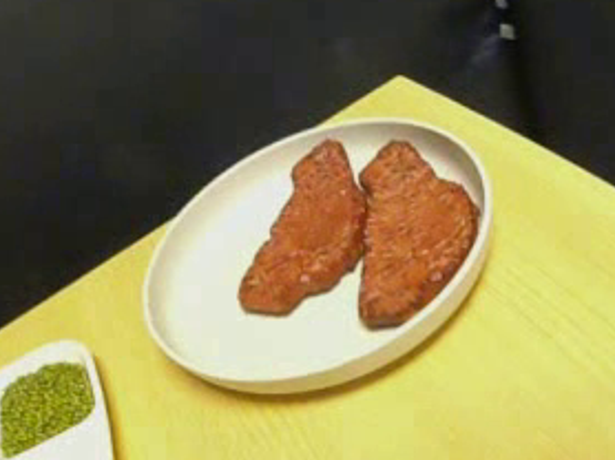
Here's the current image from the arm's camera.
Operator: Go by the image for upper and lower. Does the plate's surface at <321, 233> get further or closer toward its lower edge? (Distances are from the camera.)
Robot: Closer
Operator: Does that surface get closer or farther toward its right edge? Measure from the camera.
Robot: Closer
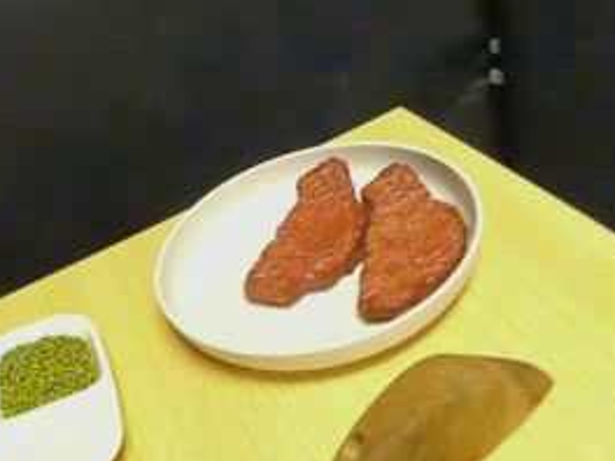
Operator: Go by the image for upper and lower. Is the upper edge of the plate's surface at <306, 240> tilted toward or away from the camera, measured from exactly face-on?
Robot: Away from the camera
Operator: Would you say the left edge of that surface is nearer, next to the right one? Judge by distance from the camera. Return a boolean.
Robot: False
